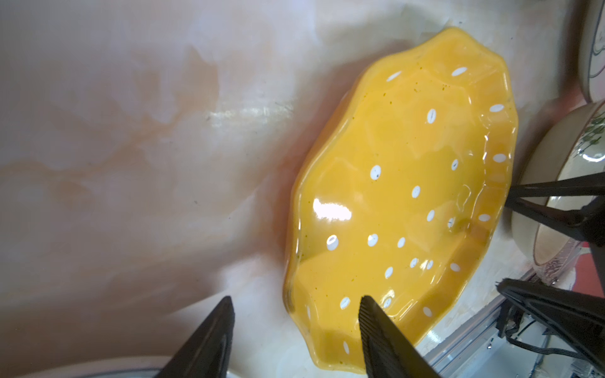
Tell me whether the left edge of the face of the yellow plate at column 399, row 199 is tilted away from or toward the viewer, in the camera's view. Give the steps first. Normal (right, down, forward): (0.46, 0.29, -0.84)
Result: toward the viewer
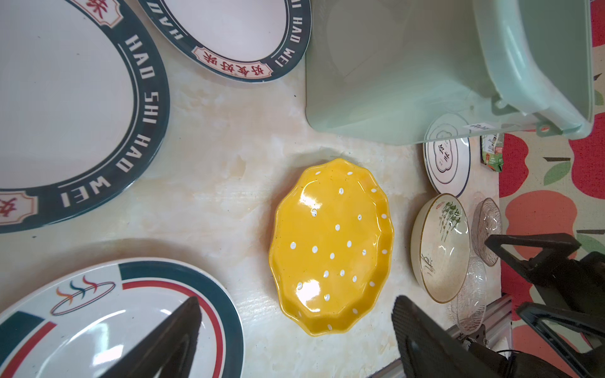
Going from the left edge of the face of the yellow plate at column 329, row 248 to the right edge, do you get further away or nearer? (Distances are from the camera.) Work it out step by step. Normal (right, down, forward): (0.53, -0.03, -0.85)
Result: further away
